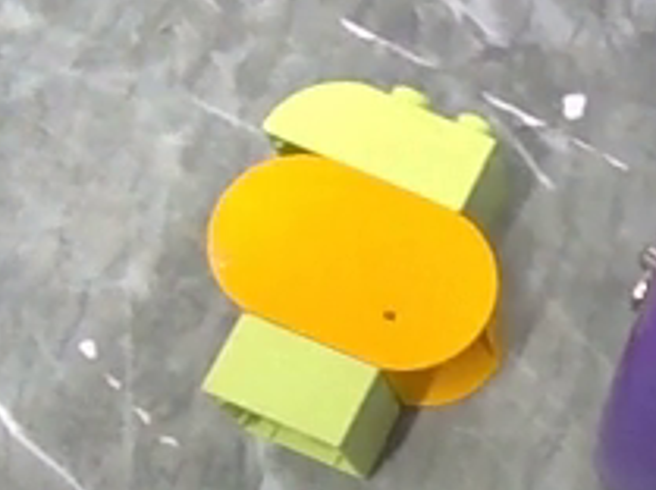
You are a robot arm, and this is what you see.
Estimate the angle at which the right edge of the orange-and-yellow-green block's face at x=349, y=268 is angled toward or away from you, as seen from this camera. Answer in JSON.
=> {"direction": "toward", "degrees": 11}
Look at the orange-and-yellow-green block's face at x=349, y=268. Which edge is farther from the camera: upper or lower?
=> upper
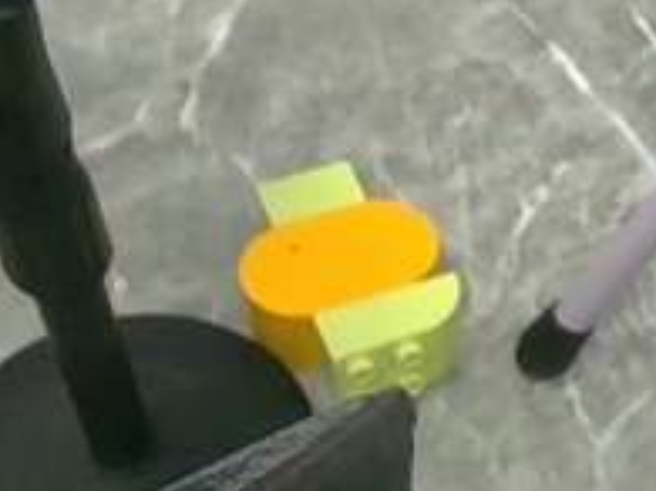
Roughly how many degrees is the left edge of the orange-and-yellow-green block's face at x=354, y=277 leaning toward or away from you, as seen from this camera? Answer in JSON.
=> {"direction": "away", "degrees": 5}
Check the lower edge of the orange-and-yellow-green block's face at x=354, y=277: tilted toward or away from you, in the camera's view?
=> toward
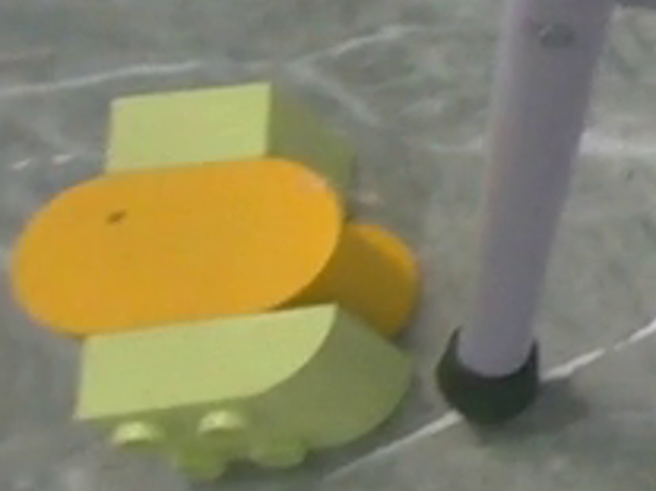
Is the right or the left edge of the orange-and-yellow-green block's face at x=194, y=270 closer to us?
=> right
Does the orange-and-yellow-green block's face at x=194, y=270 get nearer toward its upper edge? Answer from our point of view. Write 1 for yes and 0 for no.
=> 0
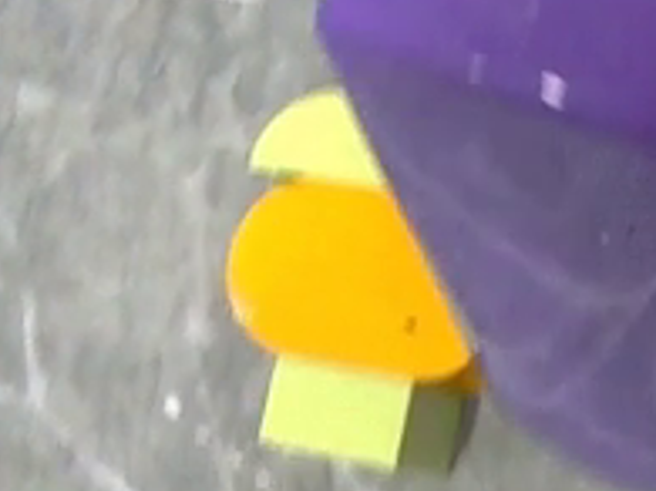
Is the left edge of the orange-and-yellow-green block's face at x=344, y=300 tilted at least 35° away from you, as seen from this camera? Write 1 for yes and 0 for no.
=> 0
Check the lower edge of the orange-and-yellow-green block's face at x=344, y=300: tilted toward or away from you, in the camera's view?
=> toward
